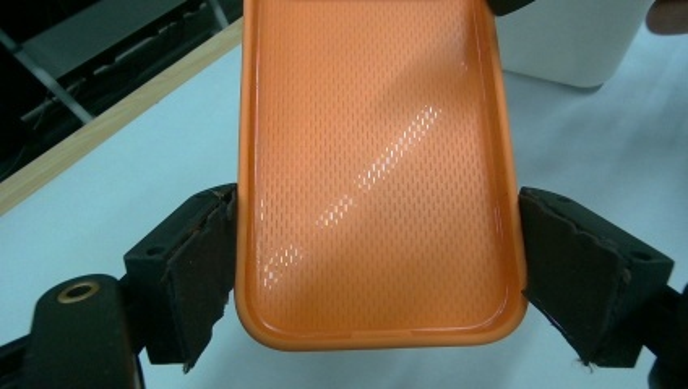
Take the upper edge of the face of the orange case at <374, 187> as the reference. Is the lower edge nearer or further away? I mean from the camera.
Nearer.
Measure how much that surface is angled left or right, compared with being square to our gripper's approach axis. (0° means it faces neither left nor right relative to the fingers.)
2° left.
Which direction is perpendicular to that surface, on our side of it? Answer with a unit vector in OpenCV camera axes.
(-0.04, -0.17, -0.98)
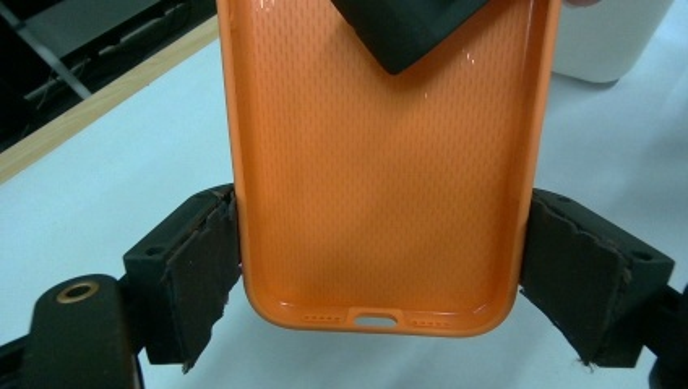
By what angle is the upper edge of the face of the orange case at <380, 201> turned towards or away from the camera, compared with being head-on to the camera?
7° towards.
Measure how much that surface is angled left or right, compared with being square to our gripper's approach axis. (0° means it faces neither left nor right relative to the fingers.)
6° left.
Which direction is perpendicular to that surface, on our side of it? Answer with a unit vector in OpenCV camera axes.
(-0.09, 0.11, -0.99)
